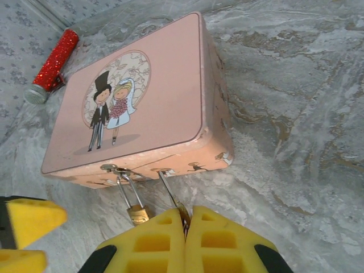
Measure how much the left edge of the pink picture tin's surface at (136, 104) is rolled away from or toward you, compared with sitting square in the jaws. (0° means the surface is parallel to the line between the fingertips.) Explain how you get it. Normal (right, down, forward): x=-0.53, y=-0.37, z=-0.76
Line between the fingertips: x=1.00, y=-0.01, z=-0.01
Result: Away by 31°.
